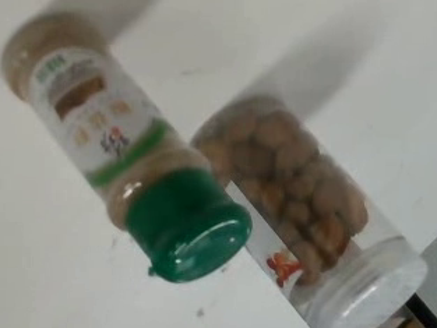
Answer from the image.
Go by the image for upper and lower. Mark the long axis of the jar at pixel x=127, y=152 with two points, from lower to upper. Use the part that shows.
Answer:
x=217, y=267 and x=26, y=24
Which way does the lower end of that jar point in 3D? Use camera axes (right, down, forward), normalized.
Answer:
[0.54, 0.69, -0.48]
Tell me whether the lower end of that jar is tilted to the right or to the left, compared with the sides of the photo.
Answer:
right
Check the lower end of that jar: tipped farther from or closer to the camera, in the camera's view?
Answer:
closer
